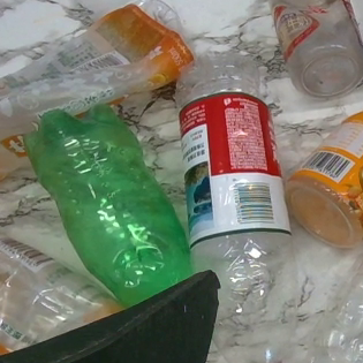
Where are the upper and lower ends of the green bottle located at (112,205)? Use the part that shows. (63,108) and (157,293)
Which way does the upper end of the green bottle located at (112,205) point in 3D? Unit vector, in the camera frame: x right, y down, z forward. x=-0.41, y=-0.86, z=0.29
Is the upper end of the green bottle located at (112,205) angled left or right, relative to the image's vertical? Left.
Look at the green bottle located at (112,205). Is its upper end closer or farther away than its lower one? Farther away.
